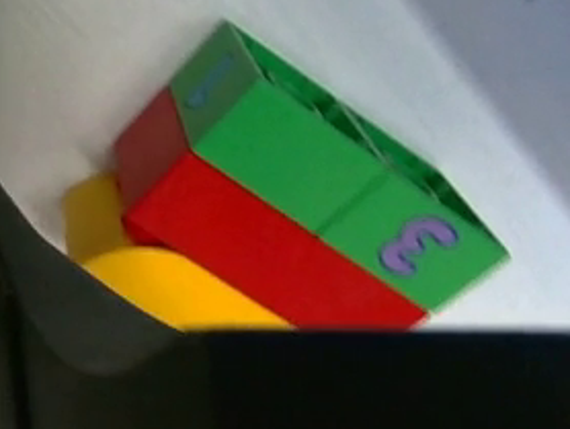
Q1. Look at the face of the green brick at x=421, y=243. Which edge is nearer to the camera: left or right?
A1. Left

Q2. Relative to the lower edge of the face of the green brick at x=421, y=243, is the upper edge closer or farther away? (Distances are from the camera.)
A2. Closer

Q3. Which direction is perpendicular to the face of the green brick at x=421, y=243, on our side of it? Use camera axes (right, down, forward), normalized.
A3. x=0.25, y=0.52, z=-0.82

